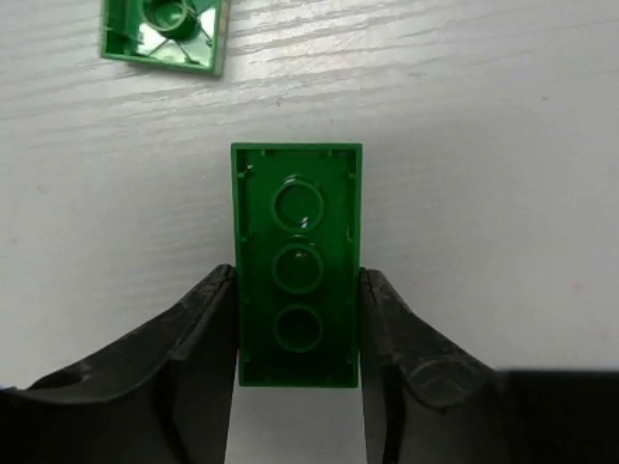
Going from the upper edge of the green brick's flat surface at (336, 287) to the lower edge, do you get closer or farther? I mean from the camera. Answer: farther
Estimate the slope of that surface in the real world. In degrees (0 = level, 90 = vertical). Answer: 5°
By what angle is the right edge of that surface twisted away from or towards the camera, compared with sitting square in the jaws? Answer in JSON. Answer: {"direction": "none", "degrees": 0}
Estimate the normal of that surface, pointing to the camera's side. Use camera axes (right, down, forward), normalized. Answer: [-0.04, 0.20, -0.98]
